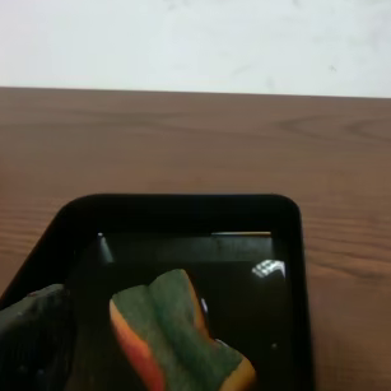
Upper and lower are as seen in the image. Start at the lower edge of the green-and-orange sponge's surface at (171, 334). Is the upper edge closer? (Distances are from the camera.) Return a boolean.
false
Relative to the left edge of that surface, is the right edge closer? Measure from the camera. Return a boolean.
true
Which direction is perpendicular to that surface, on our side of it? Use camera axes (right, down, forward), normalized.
(-0.08, -0.81, -0.58)
